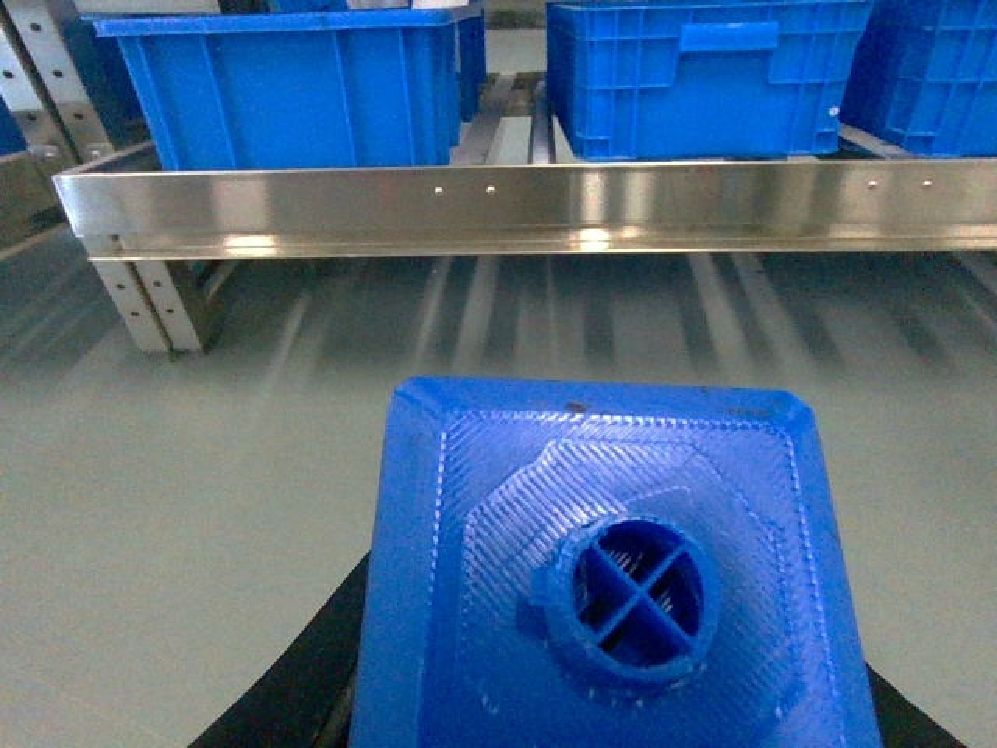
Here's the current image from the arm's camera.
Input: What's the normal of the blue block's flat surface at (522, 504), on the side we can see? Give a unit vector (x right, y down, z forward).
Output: (0.00, -0.26, -0.97)
